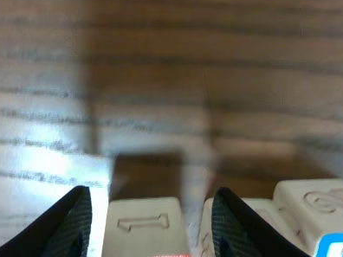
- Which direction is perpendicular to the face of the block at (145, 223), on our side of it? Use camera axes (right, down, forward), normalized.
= (0.02, -0.93, -0.37)
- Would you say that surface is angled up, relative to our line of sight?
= yes
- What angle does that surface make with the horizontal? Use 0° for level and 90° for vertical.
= 89 degrees
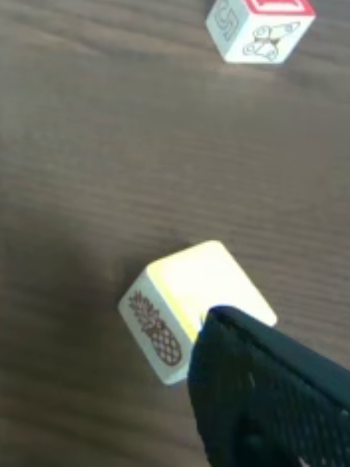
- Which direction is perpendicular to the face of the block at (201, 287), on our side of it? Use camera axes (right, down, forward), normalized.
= (0.35, -0.49, -0.80)
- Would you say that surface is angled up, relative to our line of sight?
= yes
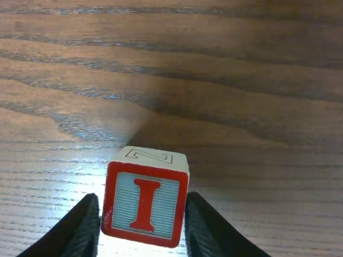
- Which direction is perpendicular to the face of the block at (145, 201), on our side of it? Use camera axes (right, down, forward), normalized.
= (0.02, 0.00, -1.00)
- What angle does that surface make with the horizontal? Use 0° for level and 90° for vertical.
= 6 degrees
